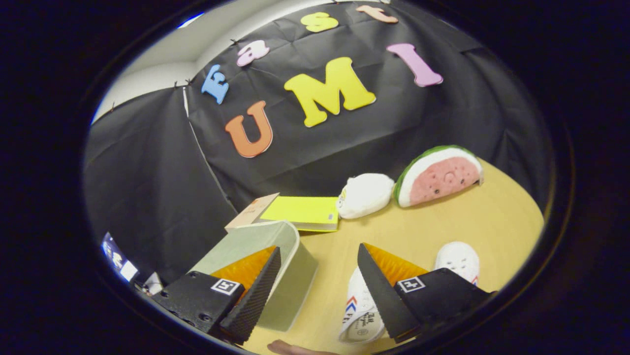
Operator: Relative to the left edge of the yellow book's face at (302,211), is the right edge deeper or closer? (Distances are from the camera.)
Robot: Closer
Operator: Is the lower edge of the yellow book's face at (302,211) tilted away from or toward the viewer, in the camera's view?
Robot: Toward
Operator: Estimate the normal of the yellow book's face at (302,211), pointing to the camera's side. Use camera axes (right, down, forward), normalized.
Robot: x=-0.13, y=-0.90, z=-0.42
